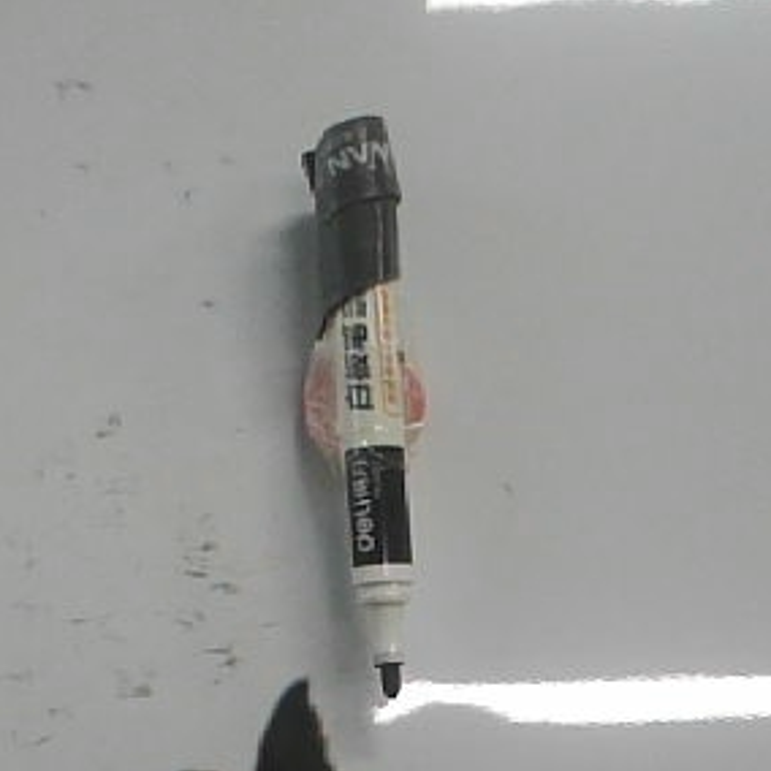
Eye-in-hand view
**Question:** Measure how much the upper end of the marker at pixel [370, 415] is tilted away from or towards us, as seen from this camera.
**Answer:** 8 degrees away

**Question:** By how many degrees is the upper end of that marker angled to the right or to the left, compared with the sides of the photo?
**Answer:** 4 degrees left

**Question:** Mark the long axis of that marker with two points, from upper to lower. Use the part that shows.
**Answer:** [349, 118] and [391, 696]

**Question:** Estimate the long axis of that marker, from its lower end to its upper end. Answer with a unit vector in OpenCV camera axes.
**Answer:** x=-0.08, y=-0.99, z=0.15

